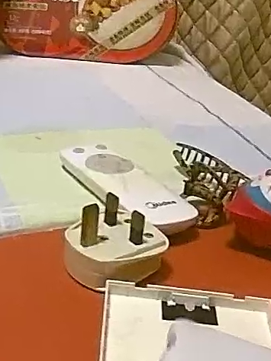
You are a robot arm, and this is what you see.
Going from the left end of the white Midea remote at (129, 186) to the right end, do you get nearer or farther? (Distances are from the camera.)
Nearer
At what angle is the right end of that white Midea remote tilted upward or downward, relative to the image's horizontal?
Down by 32°
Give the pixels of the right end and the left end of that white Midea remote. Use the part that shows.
(193, 227) and (63, 146)
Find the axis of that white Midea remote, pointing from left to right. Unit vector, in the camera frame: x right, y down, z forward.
(0.64, 0.40, -0.66)
